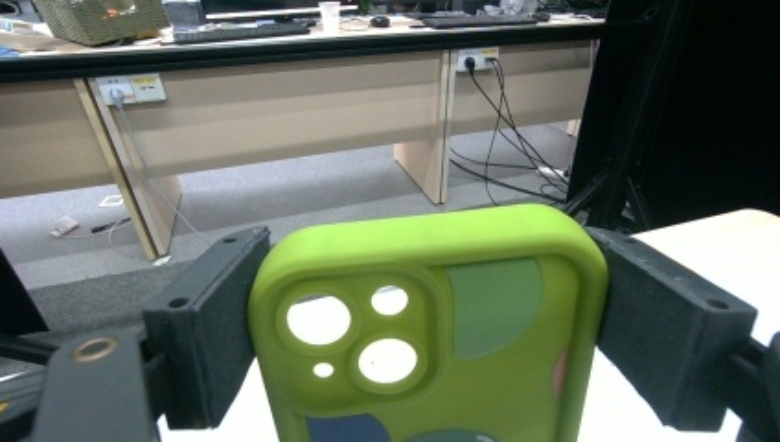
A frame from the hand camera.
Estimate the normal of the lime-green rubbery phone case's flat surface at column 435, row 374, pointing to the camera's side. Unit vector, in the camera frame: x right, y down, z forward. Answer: [0.05, 0.31, -0.95]
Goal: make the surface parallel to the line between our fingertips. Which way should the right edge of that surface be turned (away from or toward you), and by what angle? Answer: Turn it toward me by 3 degrees.
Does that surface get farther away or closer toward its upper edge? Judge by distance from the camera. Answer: Closer.
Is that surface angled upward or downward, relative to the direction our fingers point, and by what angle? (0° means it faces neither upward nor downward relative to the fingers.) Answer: Down by 1 degree.
